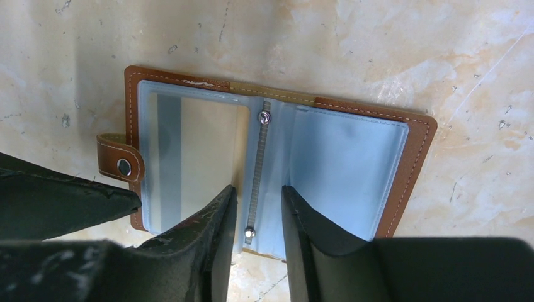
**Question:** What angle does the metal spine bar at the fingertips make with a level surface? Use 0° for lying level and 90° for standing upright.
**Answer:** 0°

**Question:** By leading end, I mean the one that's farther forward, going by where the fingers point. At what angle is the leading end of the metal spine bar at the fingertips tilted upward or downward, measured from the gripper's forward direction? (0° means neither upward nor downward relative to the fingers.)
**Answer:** 62° up

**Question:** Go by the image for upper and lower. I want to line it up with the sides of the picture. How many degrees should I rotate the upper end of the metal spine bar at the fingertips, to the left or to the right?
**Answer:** turn it 8° left

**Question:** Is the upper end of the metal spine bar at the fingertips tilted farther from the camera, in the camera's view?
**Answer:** nope

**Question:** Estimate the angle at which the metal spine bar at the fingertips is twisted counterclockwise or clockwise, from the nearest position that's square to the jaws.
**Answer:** 8° CW

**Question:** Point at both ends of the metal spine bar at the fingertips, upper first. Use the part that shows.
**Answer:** (267, 101) and (248, 244)

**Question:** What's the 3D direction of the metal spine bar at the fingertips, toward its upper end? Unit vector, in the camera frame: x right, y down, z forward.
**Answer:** (0.13, -0.93, -0.35)

